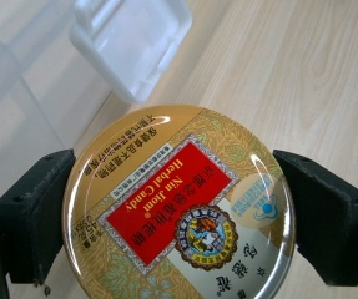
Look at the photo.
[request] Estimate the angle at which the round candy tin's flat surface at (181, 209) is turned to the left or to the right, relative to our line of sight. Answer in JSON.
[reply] {"direction": "right", "degrees": 7}
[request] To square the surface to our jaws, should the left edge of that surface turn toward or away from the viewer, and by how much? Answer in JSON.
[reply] {"turn": "none", "degrees": 0}
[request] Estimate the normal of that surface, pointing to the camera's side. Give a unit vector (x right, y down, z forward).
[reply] (0.11, -0.30, -0.95)
